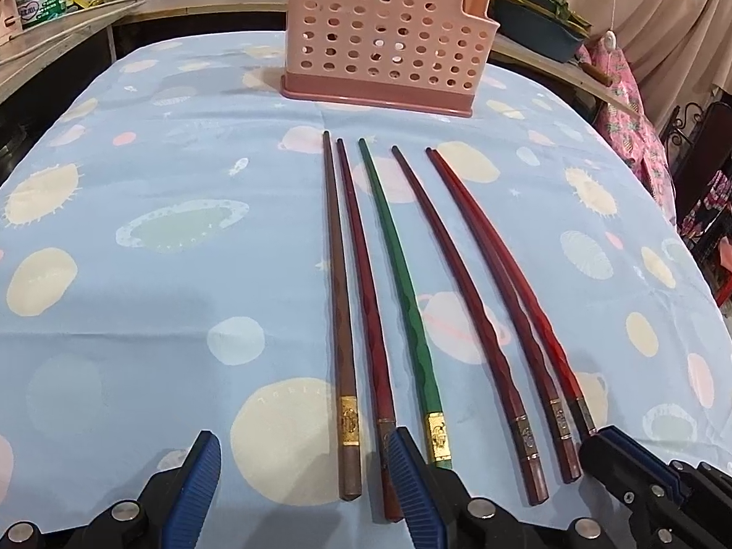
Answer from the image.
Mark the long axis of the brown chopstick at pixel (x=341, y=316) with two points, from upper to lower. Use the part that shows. (x=325, y=131) and (x=350, y=501)
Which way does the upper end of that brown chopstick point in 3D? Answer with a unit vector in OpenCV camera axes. x=-0.10, y=-0.77, z=0.63
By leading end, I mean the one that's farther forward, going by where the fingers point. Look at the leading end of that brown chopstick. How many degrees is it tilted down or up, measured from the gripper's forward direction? up by 44 degrees
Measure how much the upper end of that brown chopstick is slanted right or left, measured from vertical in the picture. left by 4 degrees
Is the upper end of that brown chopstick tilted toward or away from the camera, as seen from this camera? away from the camera
